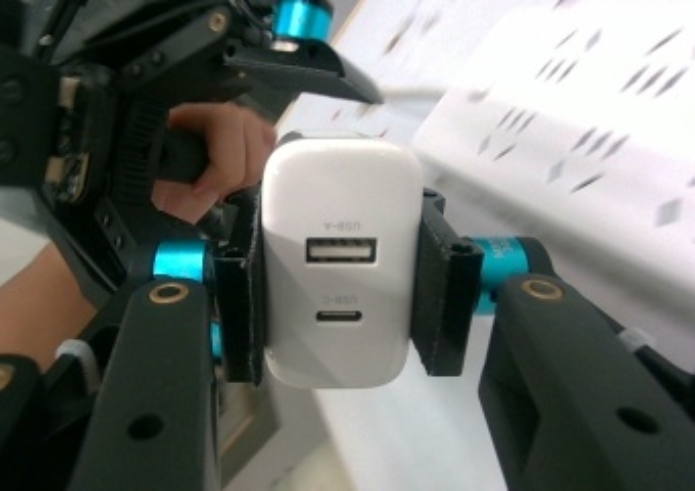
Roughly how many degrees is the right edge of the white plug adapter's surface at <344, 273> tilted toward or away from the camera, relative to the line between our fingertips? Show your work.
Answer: Normal (right, down, forward): [0.11, 0.34, -0.93]
Line between the fingertips: [0.99, 0.01, 0.13]
Result: 0°
